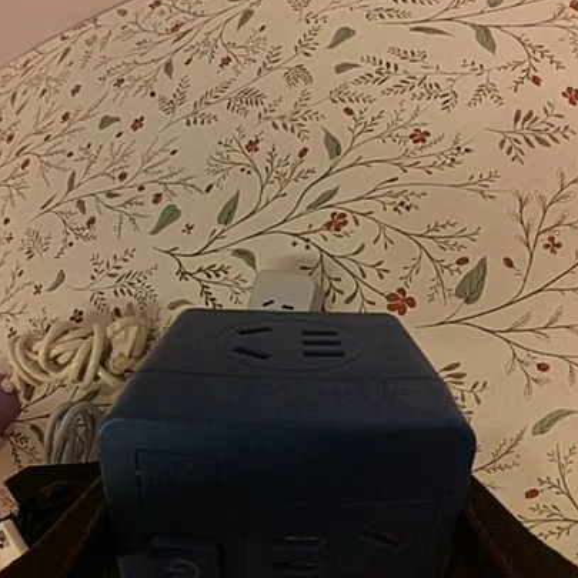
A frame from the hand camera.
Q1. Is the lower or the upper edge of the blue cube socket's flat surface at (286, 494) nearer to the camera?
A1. Upper.

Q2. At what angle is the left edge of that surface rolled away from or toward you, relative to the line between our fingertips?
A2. Away by 1°.

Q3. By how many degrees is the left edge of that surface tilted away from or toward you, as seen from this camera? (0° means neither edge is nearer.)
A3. 0°.

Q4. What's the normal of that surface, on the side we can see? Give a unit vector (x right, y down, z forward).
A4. x=0.00, y=0.18, z=-0.98

